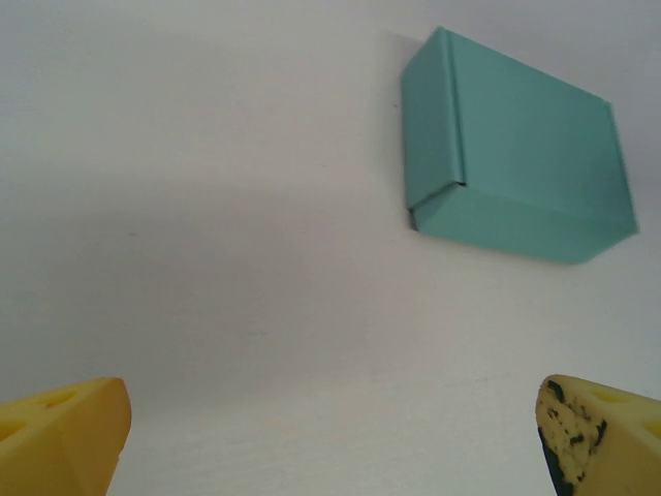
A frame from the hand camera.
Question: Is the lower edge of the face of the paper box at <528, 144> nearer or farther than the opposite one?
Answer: Nearer.

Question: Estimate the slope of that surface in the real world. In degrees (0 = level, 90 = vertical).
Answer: 1°.

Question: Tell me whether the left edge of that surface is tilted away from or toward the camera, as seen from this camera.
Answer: Toward.

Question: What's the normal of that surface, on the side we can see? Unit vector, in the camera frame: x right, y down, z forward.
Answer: (0.39, -0.29, -0.87)

